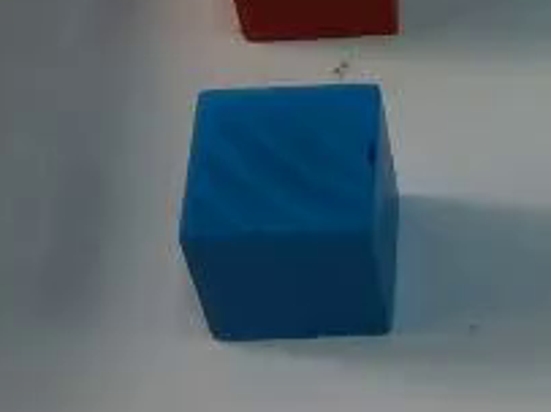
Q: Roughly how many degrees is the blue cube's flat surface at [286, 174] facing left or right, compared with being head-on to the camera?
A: 10° left.
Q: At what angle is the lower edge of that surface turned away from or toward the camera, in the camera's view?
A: 39° toward.
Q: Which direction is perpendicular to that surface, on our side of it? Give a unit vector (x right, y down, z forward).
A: x=-0.14, y=-0.61, z=-0.78
